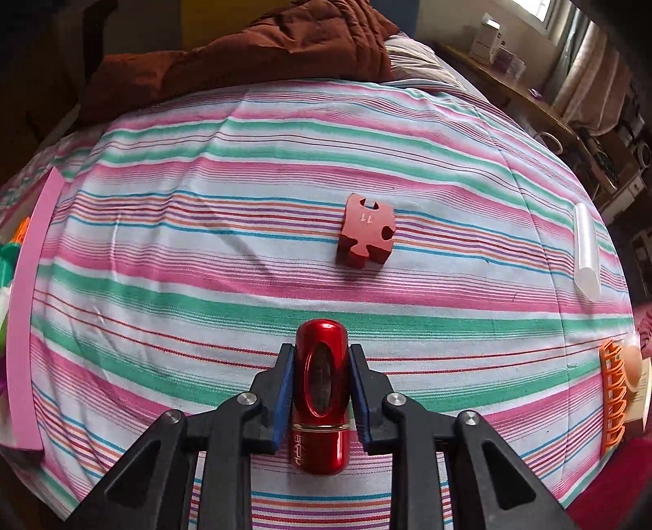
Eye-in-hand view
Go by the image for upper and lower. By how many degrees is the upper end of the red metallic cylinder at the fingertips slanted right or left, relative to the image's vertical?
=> 0 degrees
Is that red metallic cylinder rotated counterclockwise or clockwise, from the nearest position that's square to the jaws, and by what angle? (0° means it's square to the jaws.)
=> counterclockwise by 1 degree
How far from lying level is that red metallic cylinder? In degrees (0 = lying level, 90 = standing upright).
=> 5 degrees
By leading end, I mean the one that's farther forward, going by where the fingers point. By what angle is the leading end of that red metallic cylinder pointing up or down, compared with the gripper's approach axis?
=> up by 58 degrees
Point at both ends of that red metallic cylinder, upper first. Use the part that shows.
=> (x=320, y=319) and (x=321, y=474)
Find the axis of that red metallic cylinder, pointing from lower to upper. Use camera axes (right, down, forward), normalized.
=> [-0.01, -0.93, 0.38]
